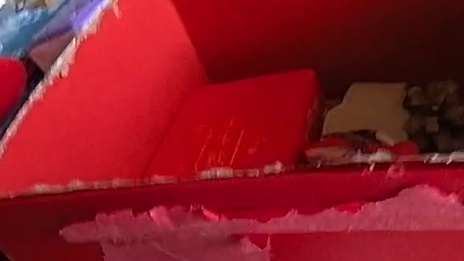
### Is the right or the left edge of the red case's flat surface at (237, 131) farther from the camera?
Left

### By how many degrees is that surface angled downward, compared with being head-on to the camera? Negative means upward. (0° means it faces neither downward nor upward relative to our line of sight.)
-51

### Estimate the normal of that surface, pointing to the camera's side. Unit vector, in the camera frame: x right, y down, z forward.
(-0.34, -0.73, -0.59)

